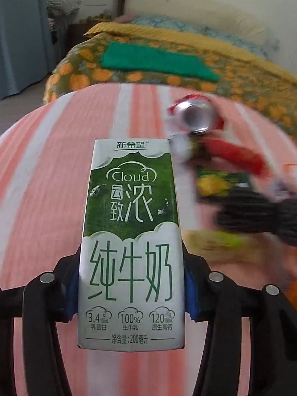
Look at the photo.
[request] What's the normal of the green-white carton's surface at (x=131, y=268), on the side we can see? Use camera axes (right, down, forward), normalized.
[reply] [0.05, -0.53, -0.85]
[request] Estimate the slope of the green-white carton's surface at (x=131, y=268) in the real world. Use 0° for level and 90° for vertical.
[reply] 7 degrees
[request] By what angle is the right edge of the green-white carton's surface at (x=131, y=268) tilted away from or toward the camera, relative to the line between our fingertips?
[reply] toward by 2 degrees
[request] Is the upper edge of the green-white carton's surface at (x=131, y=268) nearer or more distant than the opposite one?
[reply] more distant
